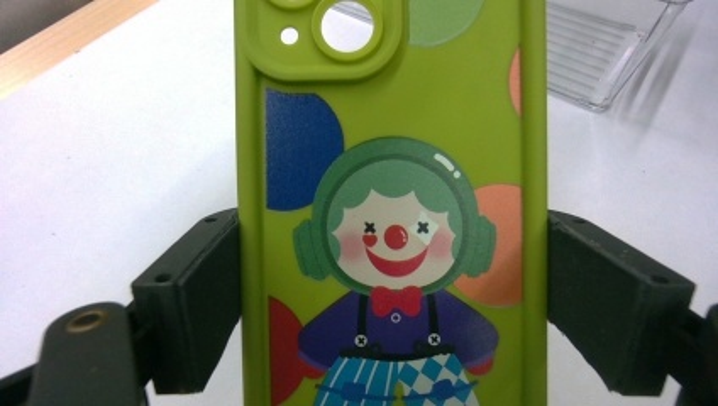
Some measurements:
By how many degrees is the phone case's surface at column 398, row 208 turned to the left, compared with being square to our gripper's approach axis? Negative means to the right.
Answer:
0
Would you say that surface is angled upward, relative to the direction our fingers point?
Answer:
yep
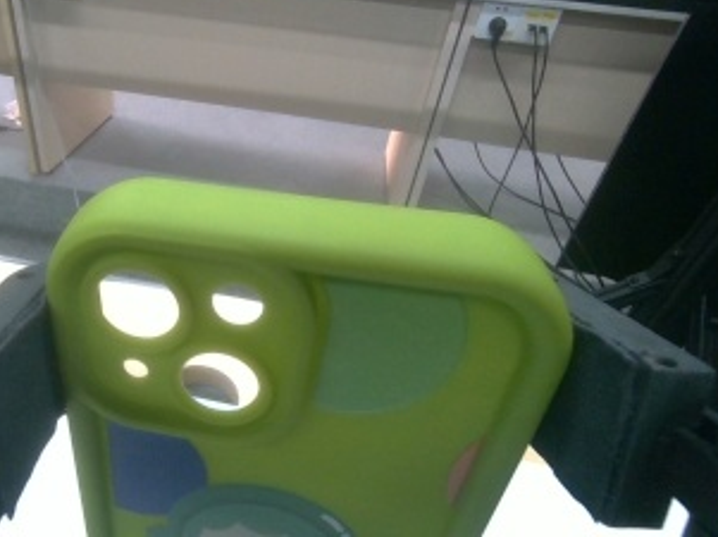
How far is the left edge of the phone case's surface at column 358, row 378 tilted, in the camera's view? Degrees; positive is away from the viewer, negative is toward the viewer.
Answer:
-6
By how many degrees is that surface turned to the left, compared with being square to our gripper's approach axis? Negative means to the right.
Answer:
8
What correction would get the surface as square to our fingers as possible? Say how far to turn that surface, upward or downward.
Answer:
turn it 6° upward
